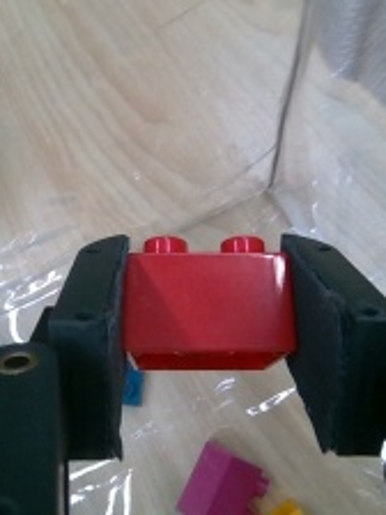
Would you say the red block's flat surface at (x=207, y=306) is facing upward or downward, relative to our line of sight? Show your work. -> Normal (right, down, forward): (0.06, -0.25, -0.97)
Result: Up.
